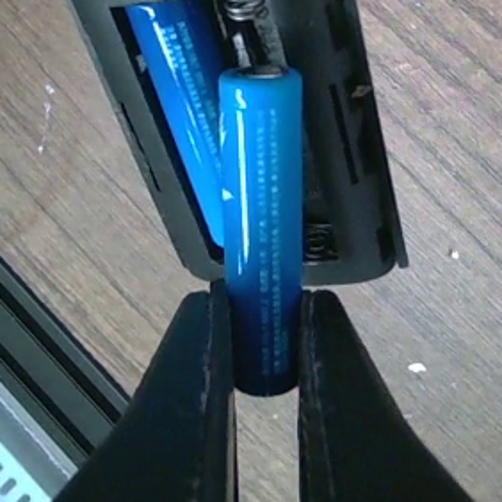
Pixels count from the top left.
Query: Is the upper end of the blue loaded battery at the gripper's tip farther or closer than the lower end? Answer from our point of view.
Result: closer
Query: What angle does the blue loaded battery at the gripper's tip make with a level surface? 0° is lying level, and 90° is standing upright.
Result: 2 deg
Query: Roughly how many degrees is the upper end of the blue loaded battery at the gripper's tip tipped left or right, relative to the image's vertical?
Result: 1 deg left
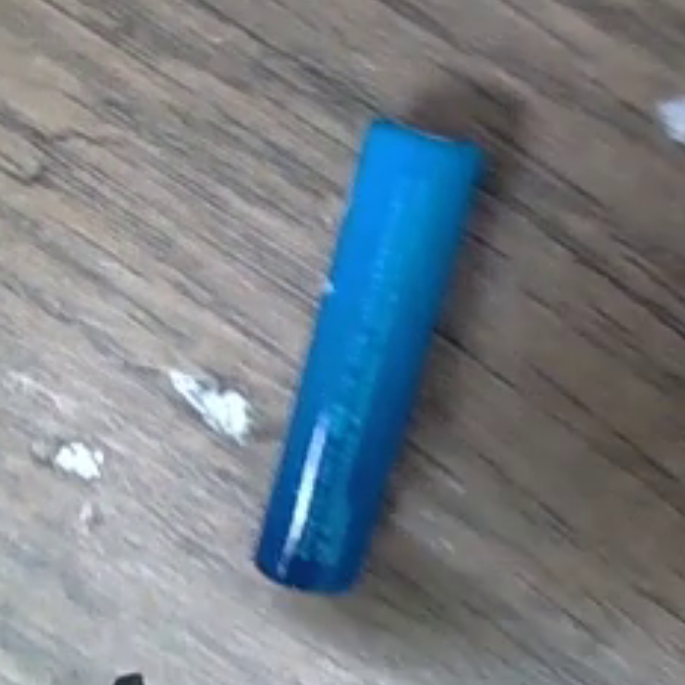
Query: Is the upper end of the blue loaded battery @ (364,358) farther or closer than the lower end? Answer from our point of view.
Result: closer
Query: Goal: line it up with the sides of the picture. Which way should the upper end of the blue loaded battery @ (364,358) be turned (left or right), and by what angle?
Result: turn it 15 deg left
